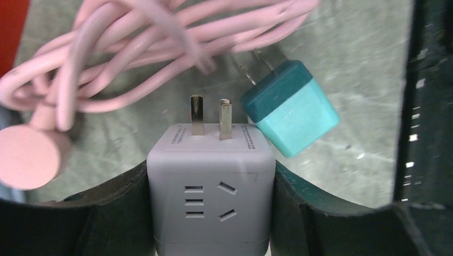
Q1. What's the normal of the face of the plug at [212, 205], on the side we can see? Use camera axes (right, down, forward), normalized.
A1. x=0.02, y=0.23, z=-0.97

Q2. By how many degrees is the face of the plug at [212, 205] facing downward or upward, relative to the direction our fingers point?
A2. 37 deg upward.

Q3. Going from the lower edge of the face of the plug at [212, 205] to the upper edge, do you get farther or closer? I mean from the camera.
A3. Closer.

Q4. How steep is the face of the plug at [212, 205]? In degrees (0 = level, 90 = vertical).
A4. 3 deg.

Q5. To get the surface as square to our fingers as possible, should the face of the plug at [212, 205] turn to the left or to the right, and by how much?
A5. Turn it 1 deg to the left.

